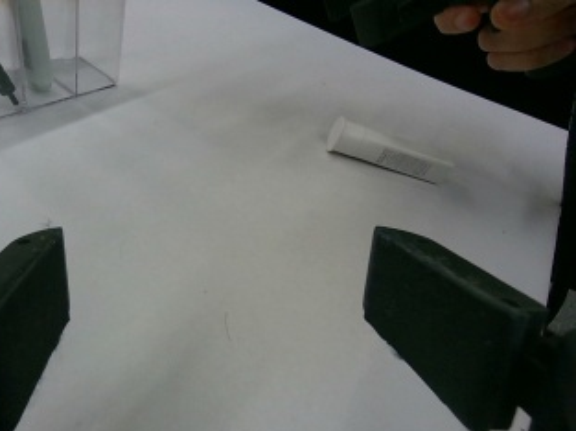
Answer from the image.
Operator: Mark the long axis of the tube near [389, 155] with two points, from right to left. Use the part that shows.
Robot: [456, 179] and [330, 133]
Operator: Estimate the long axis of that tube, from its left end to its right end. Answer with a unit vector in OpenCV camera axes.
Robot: (0.90, 0.33, 0.27)
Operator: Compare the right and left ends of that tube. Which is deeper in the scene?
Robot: the right end
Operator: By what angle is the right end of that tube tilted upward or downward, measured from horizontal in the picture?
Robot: 20° downward
